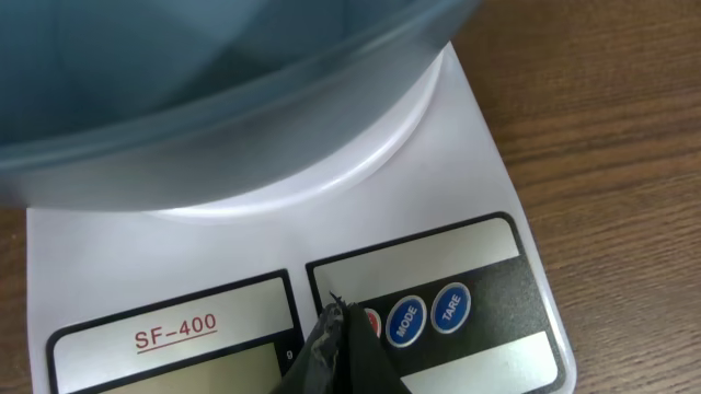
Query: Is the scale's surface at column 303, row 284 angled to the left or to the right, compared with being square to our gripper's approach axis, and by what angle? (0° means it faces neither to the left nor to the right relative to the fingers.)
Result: 5° right.
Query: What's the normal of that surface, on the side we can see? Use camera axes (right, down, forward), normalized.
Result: [0.07, -0.23, -0.97]
